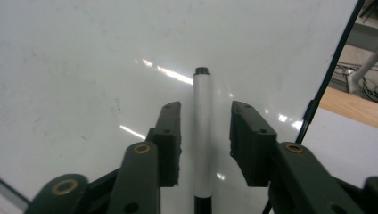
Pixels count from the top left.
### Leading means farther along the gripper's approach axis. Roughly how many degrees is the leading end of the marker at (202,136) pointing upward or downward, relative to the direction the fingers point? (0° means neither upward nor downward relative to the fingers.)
Up by 67°.

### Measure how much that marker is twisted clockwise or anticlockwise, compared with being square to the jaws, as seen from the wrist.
Anticlockwise by 1°.

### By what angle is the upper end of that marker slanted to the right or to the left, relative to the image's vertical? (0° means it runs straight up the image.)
Left by 1°.

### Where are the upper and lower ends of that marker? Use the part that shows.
(201,67) and (203,213)

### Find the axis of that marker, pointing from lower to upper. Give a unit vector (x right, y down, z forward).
(0.00, -1.00, 0.09)

